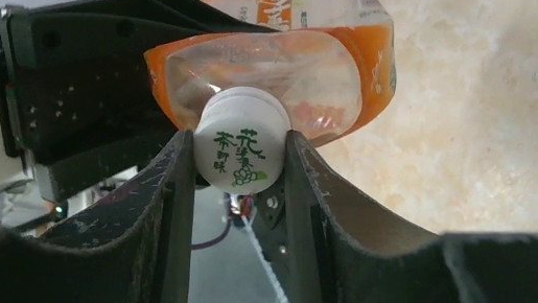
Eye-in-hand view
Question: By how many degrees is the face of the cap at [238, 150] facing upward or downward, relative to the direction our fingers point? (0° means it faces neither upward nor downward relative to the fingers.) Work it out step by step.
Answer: Normal (right, down, forward): [-0.09, 0.36, -0.93]
Fingers: [-0.02, -0.86, 0.51]
Result: Upward by 38 degrees

